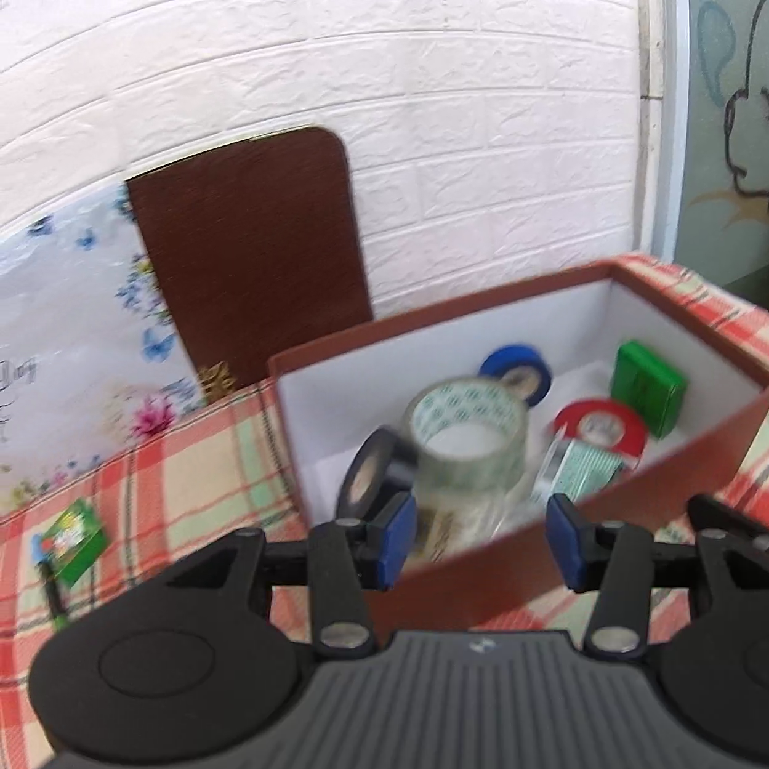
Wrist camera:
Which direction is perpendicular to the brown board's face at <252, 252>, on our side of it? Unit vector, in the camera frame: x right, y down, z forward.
x=0.42, y=0.43, z=-0.80

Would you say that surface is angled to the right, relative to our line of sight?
yes

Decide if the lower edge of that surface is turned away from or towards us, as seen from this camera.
away from us

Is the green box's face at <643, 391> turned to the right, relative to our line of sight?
no

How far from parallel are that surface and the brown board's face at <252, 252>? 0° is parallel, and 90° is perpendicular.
85°

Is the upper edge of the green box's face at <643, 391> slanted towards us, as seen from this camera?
yes

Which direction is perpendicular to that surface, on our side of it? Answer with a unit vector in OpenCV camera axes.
x=-0.93, y=0.29, z=-0.22

